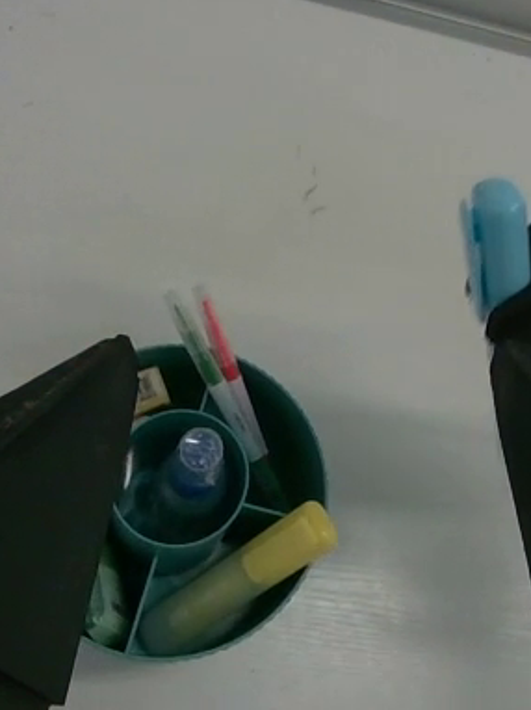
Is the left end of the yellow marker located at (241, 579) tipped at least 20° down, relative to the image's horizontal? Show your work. Ends: left (145, 647); right (328, 516)
Result: Yep
